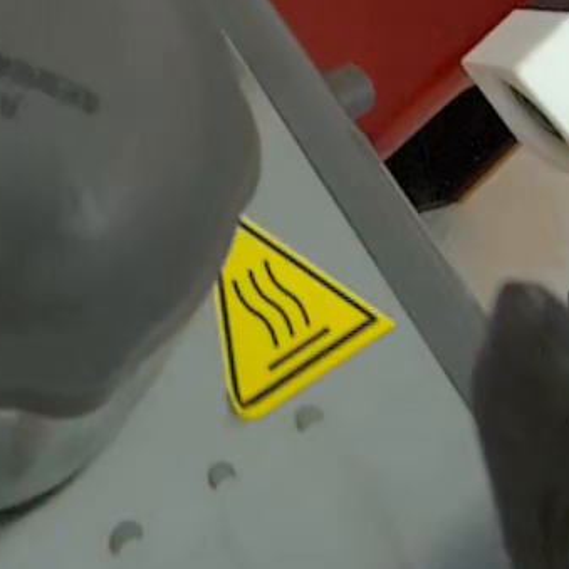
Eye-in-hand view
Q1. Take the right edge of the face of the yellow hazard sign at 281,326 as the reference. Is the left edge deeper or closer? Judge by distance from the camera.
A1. Closer

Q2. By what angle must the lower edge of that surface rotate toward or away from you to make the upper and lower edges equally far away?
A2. Turn it 21 degrees away from me

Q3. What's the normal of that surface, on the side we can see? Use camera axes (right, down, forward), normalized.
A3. x=0.41, y=-0.35, z=-0.84

